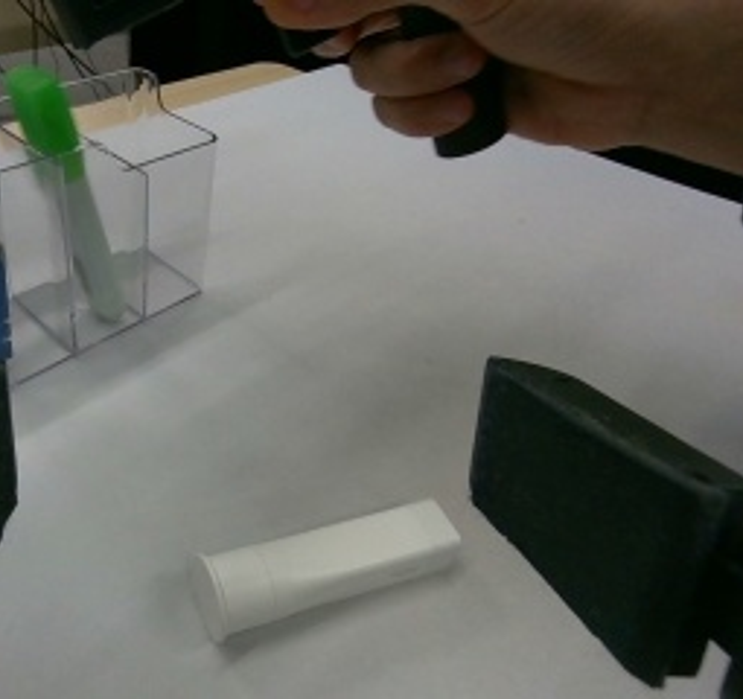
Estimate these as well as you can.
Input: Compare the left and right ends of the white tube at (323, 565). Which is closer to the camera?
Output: left
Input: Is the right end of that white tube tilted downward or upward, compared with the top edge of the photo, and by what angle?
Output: 16° up
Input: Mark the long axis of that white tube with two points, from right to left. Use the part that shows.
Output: (455, 528) and (196, 601)
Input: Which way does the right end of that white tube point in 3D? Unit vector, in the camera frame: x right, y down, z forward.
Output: [0.82, -0.14, 0.56]
